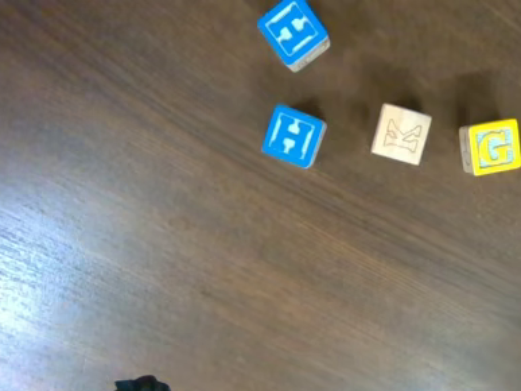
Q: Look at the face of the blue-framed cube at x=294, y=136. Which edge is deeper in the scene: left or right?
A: left
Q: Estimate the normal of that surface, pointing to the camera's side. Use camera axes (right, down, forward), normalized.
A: x=-0.22, y=0.14, z=-0.97
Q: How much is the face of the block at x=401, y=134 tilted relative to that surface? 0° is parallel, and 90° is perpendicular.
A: 1°
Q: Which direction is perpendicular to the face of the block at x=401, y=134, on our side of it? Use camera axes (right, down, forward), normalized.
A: x=-0.23, y=0.14, z=-0.96
